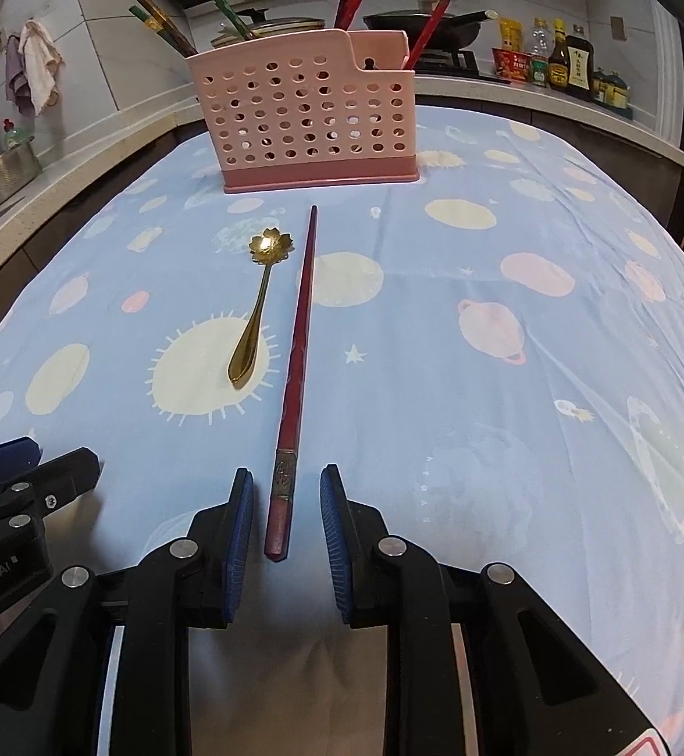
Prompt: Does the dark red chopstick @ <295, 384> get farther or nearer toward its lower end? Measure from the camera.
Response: Nearer.

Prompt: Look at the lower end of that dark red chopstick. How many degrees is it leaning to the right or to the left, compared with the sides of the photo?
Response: 6° left.

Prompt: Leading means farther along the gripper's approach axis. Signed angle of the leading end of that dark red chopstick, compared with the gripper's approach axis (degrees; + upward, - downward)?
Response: 40

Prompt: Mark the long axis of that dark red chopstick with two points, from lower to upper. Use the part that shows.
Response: <274, 562> and <314, 206>

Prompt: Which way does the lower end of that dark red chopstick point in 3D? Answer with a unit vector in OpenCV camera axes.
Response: x=-0.01, y=0.79, z=-0.61

